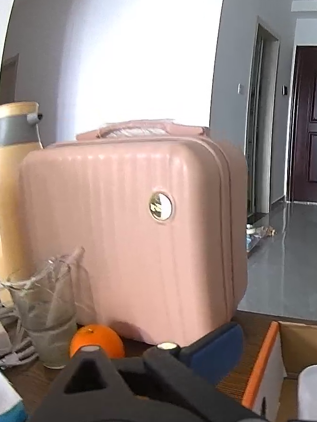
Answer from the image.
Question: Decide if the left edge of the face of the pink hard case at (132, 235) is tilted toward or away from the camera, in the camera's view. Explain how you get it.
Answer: Normal (right, down, forward): x=-0.51, y=0.23, z=-0.83
Result: away from the camera

